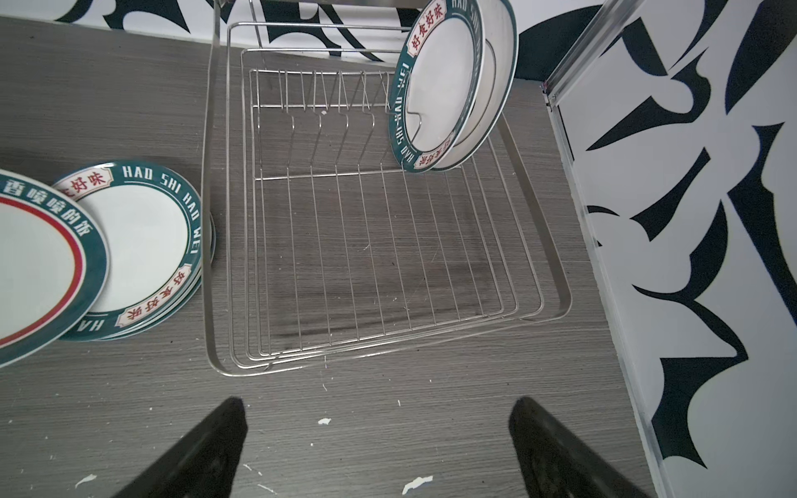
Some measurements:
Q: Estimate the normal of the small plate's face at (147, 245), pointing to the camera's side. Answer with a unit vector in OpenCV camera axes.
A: (0.13, -0.33, -0.93)
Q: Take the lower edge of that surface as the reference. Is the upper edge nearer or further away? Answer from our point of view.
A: further away
